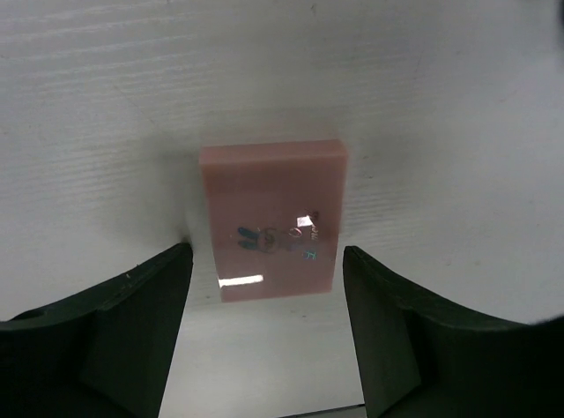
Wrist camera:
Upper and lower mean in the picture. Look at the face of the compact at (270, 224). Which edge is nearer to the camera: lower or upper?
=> upper
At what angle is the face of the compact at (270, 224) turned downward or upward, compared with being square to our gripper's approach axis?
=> up by 16°
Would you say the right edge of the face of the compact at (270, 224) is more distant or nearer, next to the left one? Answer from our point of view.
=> more distant
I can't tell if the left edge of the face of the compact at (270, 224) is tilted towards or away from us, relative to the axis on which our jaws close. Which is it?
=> towards
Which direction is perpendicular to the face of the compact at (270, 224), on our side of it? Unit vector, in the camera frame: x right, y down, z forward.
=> (0.16, 0.55, -0.82)
